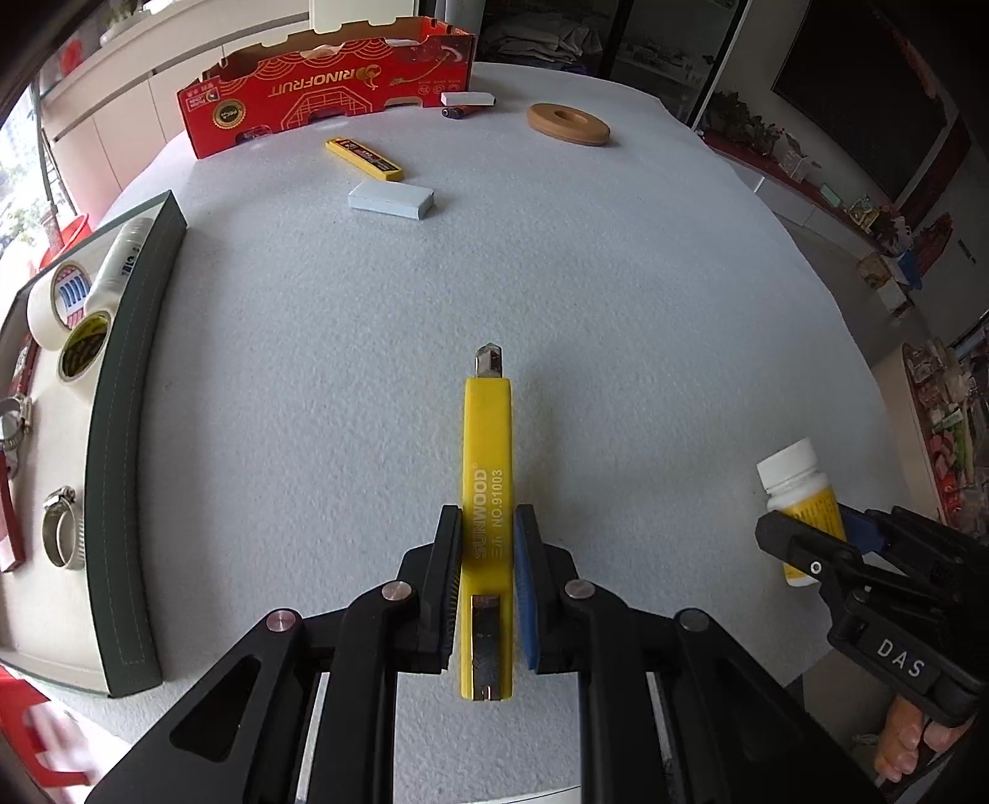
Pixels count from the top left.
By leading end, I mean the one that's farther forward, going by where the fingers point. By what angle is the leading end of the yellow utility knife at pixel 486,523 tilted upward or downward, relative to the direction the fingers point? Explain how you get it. Ends: upper 487,343; lower 485,700
Axis, lower to upper (right, down, forward): x=0.00, y=-0.91, z=0.41
Fingers: x=-0.03, y=-0.21, z=0.98
Result: 54 degrees upward.
